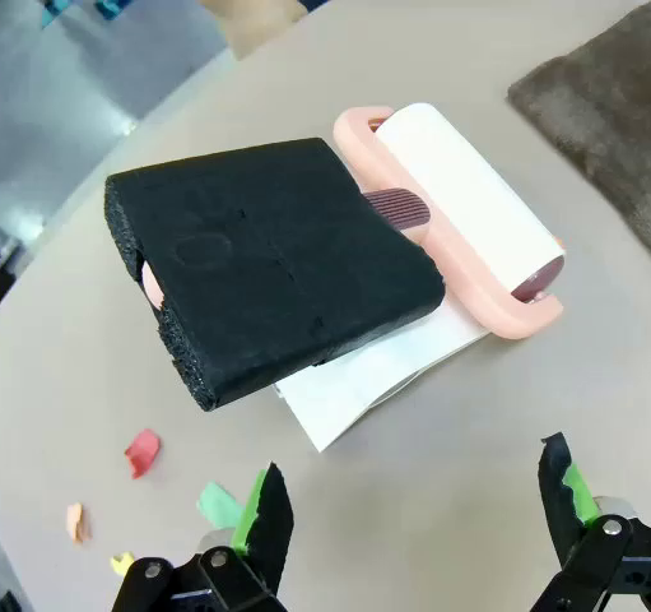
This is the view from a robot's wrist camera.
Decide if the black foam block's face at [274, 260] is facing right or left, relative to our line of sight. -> right
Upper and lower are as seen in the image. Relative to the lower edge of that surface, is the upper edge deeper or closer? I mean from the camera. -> deeper
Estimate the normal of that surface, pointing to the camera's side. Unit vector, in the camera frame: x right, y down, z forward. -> (0.29, -0.52, -0.81)
